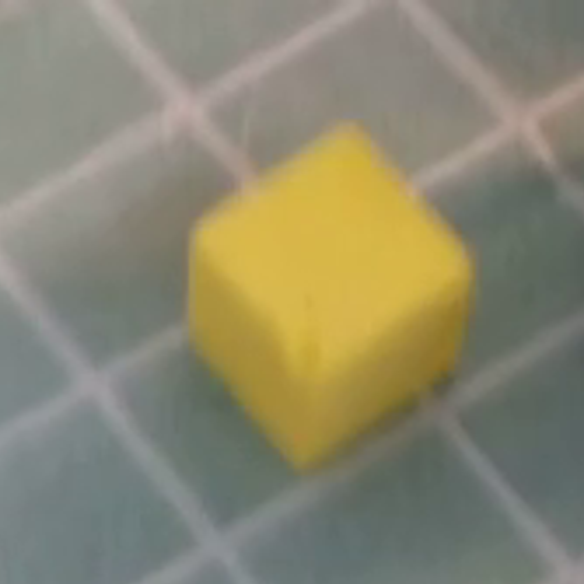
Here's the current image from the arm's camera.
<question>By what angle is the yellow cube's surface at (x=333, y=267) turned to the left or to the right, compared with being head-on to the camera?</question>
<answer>3 degrees right</answer>
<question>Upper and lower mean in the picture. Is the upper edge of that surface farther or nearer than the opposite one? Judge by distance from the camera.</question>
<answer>farther</answer>
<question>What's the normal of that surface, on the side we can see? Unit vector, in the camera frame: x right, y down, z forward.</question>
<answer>(0.03, -0.54, -0.84)</answer>
